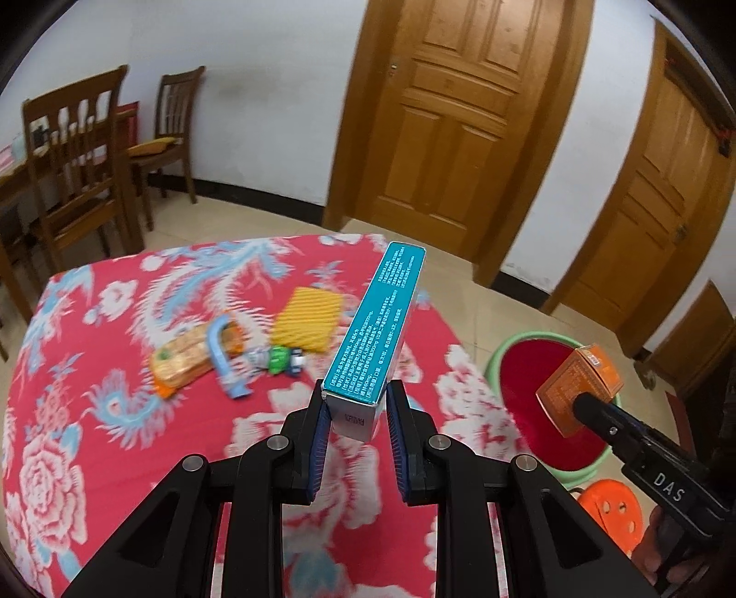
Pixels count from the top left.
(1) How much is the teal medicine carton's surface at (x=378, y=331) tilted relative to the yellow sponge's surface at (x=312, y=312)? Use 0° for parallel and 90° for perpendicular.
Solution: 12°.
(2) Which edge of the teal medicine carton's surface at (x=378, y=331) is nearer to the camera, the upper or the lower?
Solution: Lower.
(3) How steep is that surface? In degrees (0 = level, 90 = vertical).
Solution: 14°.
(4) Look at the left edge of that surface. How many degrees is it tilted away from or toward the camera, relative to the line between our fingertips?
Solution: 3° away.
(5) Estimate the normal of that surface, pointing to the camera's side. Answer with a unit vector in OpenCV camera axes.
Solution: [-0.02, -0.67, -0.74]
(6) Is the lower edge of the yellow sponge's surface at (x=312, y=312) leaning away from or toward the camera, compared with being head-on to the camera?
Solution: Toward.
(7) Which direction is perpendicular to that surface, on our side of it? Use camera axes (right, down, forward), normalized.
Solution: [0.19, -0.69, -0.70]
